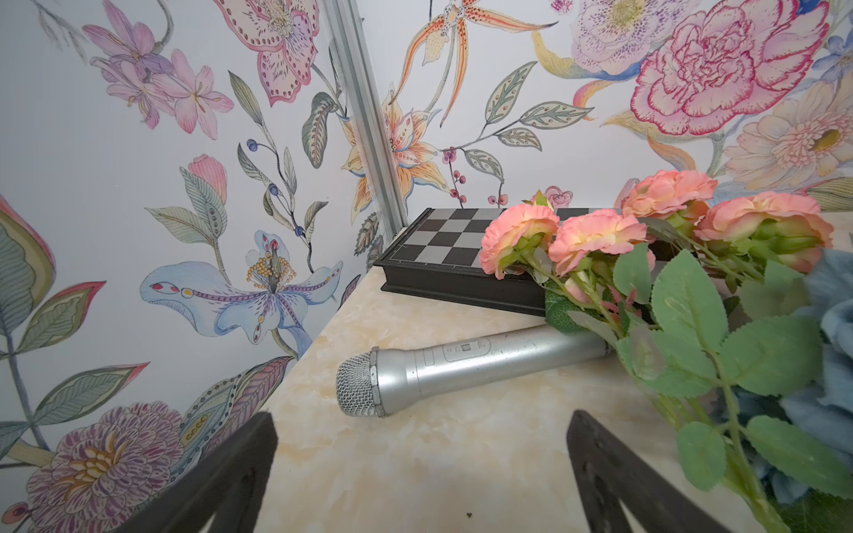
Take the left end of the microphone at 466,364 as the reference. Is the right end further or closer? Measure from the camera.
Further.
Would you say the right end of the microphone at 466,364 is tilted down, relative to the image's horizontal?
No.
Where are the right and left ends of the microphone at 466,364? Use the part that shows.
604,334 and 336,392
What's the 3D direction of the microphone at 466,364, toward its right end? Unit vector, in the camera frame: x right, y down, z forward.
[0.98, -0.17, 0.08]
